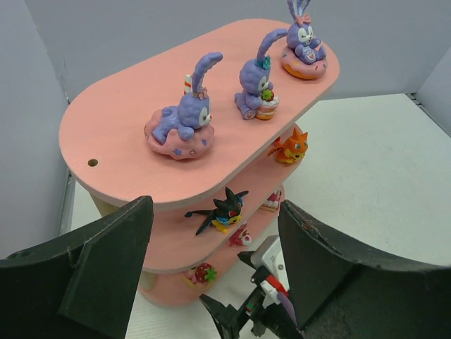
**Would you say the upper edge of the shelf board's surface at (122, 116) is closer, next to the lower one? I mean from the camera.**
nope

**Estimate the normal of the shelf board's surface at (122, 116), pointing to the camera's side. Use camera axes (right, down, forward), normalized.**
[0.15, -0.58, -0.80]

